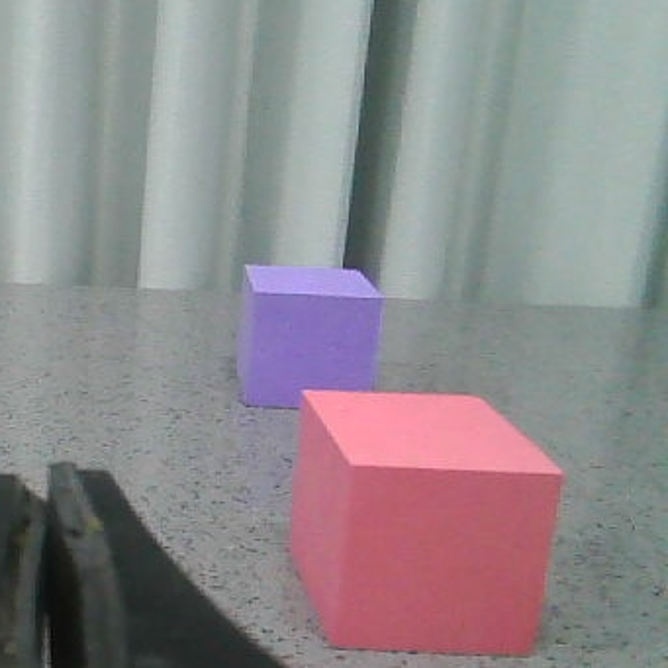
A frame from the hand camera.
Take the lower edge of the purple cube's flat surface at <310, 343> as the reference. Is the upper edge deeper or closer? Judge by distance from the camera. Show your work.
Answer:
Normal (right, down, forward): [0.17, 0.31, -0.93]
Result: closer
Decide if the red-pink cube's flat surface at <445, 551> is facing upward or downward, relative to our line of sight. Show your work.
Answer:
Normal (right, down, forward): [0.22, 0.30, -0.93]
Result: down
